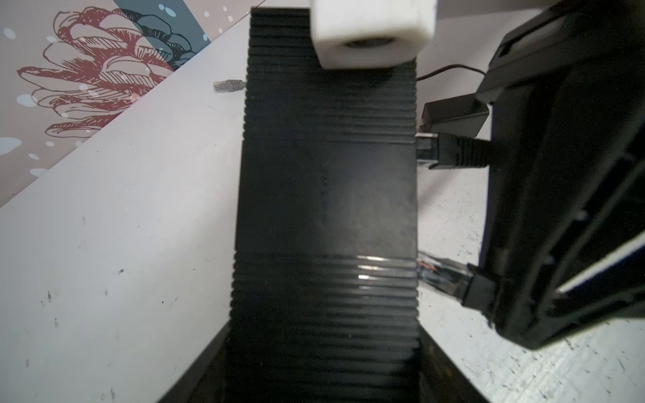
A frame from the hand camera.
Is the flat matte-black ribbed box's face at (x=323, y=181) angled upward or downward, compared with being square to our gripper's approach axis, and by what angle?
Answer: Up by 29°
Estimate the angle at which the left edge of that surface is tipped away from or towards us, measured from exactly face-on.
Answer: 0°
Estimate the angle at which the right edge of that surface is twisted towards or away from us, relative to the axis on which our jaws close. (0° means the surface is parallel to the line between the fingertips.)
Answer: Towards by 1°
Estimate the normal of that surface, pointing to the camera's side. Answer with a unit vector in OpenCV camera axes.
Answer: (0.00, -0.02, -1.00)
